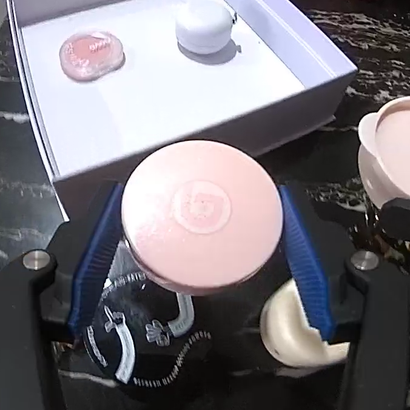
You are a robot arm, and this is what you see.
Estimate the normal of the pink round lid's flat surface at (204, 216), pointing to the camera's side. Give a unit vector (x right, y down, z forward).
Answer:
(0.10, -0.34, -0.94)
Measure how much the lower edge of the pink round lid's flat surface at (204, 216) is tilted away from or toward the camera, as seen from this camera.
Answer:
Toward by 18 degrees
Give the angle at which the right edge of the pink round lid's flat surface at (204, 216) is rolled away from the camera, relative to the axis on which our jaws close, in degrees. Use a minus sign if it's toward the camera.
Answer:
5
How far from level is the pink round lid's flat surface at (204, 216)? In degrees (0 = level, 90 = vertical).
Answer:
5 degrees
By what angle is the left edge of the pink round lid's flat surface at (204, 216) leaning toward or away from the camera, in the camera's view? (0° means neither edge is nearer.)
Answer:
Toward by 6 degrees
